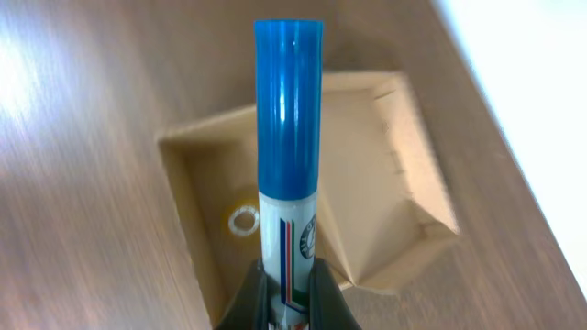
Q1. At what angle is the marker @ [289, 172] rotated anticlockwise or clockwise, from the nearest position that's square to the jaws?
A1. 0 deg

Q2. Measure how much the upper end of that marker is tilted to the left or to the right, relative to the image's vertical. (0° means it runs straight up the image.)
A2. 0 deg

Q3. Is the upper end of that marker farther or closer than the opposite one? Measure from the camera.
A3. closer

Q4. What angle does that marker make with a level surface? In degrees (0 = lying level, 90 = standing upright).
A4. 26 deg

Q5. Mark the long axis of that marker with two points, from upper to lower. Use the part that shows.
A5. [290, 20] and [289, 328]

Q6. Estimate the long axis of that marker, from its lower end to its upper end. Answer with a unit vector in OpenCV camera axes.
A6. (0.01, -0.94, -0.33)

